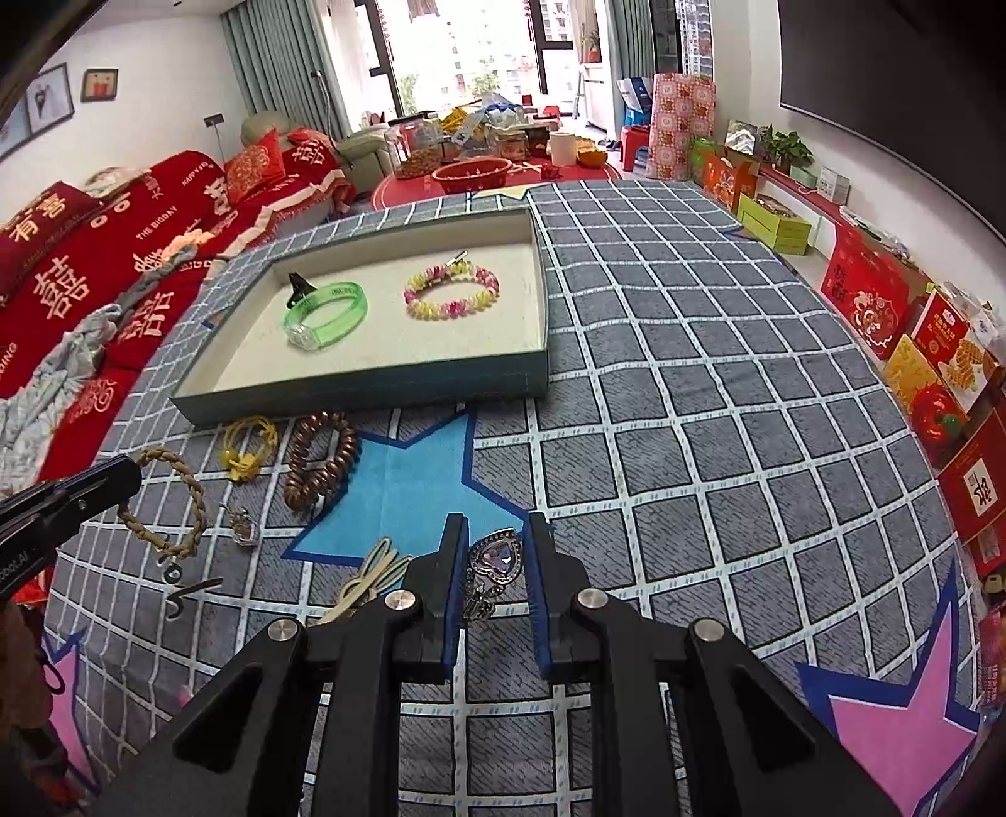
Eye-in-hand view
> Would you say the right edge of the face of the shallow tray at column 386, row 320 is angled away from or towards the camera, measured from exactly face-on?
Towards the camera
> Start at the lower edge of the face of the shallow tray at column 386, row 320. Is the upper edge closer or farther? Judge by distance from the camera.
Farther
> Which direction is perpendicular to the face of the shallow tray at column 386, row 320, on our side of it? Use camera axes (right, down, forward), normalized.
(-0.11, -0.64, -0.76)
